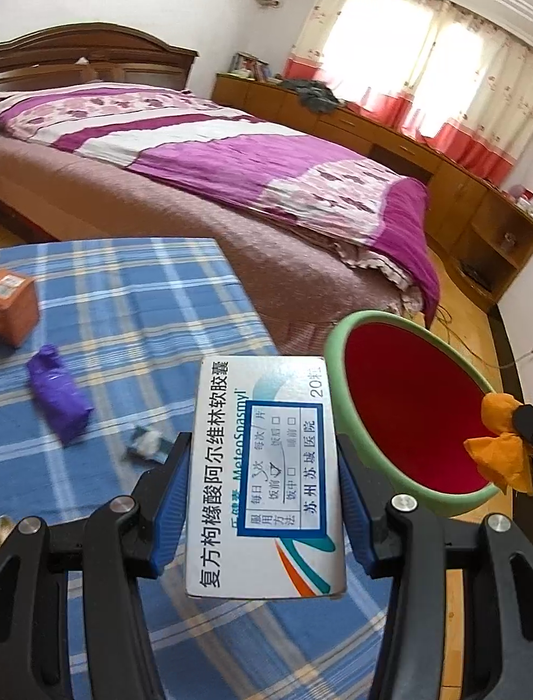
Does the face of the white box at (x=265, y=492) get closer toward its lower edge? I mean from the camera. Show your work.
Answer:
Normal (right, down, forward): x=0.03, y=-0.60, z=-0.80
Result: yes
